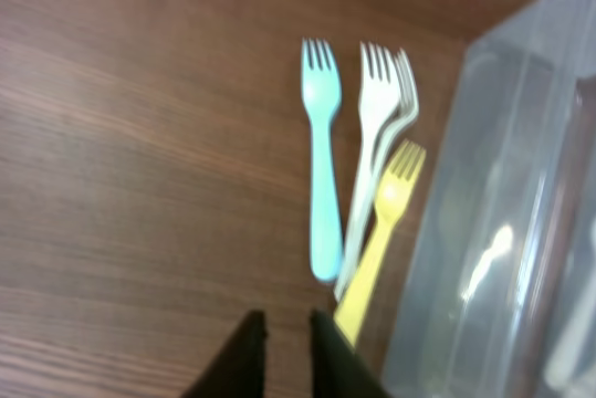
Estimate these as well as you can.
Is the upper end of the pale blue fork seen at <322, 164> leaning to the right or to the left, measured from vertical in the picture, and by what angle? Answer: Left by 1 degree
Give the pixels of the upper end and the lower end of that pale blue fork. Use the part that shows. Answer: <319, 39> and <325, 282>
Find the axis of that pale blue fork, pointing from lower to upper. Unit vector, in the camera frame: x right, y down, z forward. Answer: (-0.03, -1.00, -0.02)
